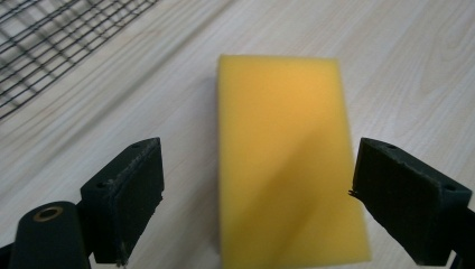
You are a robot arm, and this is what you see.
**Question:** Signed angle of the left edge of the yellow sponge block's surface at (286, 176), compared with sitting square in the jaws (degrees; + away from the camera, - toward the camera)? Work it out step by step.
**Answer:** Normal (right, down, forward): (0.13, -0.22, -0.97)
Line between the fingertips: (1.00, 0.00, 0.00)
Result: -7

